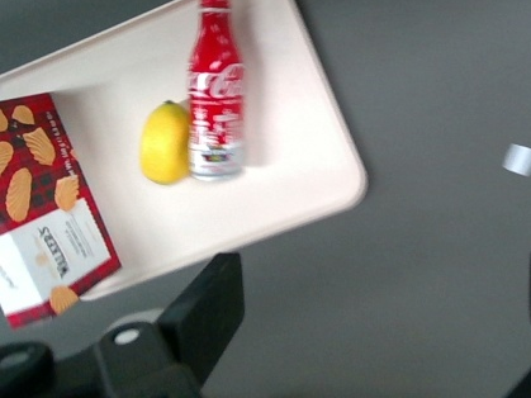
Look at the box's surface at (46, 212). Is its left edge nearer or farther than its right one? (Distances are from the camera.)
Nearer.
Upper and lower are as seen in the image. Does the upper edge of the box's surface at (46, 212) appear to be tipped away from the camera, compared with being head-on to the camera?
Yep.
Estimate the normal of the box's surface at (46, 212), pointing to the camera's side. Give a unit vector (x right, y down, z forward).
[0.85, -0.29, -0.44]
